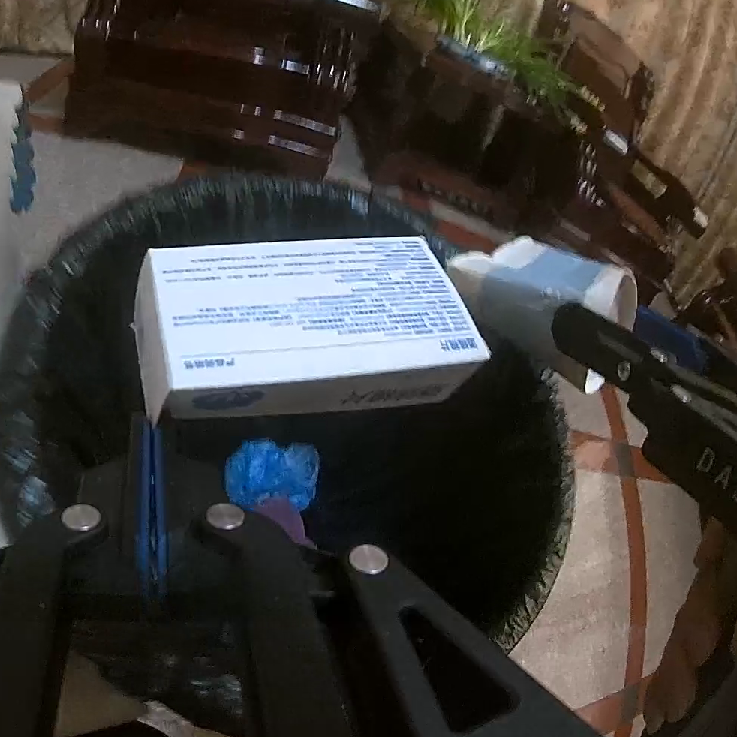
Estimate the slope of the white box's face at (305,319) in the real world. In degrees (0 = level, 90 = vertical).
4 deg
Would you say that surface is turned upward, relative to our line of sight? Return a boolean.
true
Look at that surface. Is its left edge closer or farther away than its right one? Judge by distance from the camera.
closer
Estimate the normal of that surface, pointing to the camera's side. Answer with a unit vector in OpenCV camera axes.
x=0.37, y=-0.56, z=-0.74
